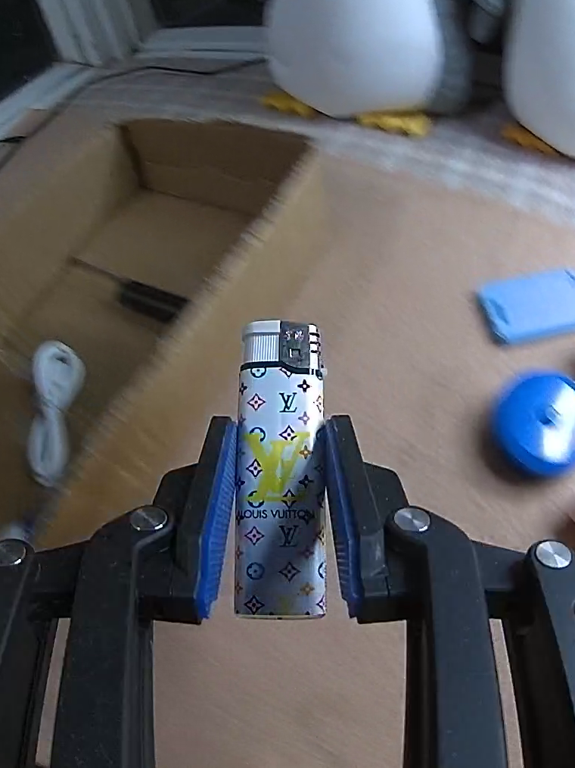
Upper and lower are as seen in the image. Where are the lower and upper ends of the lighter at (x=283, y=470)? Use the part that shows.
(x=279, y=617) and (x=286, y=320)
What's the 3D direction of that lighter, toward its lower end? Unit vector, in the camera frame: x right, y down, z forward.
x=-0.02, y=0.98, z=-0.19
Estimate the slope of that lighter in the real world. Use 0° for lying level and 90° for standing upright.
18°
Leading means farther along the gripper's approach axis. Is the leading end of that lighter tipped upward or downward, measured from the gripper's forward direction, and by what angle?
up by 55°
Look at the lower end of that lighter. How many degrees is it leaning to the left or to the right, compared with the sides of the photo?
left by 1°
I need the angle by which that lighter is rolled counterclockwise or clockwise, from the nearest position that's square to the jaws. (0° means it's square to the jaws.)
CW by 2°
